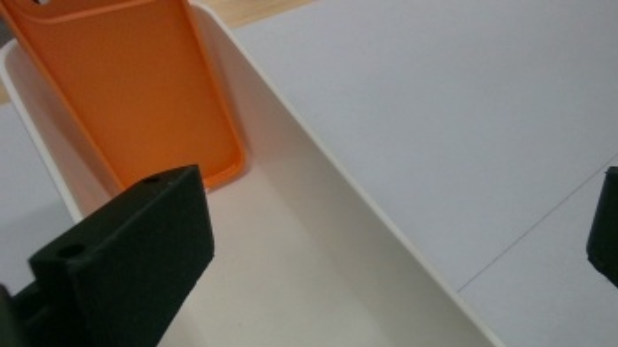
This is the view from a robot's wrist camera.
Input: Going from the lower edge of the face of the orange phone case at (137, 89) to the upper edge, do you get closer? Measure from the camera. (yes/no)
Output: Yes.
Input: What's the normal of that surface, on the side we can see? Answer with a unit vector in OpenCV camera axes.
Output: x=0.44, y=0.38, z=-0.82
